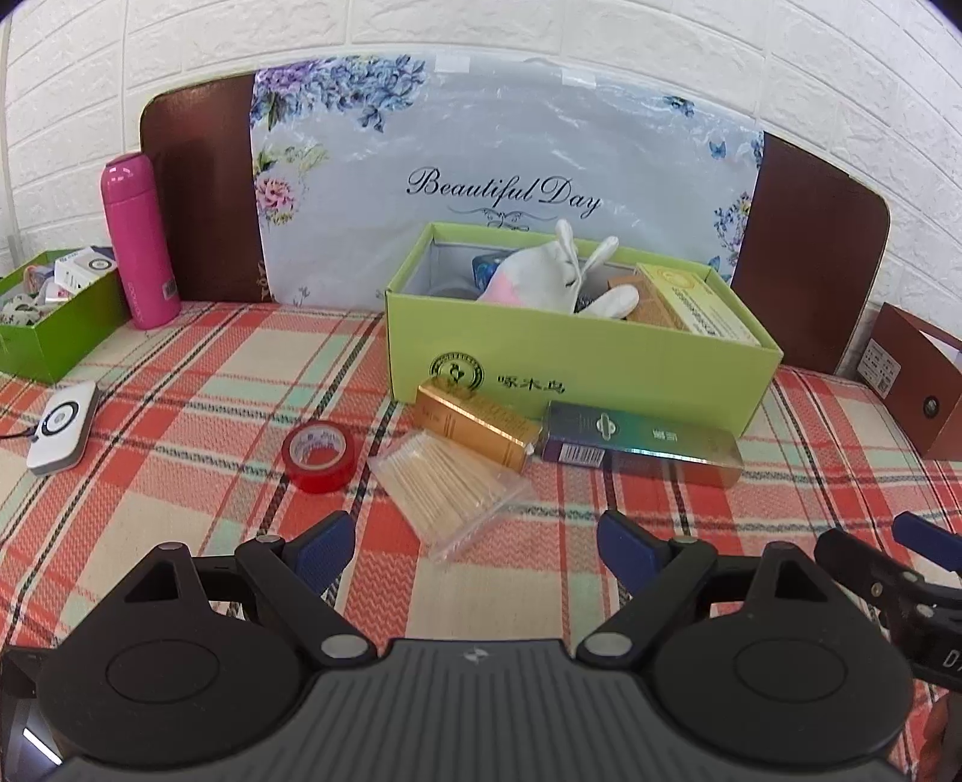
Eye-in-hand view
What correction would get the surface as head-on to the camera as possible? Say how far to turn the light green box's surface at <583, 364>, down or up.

turn it 36° up

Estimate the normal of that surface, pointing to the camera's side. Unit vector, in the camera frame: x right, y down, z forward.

(-0.09, 0.63, -0.77)

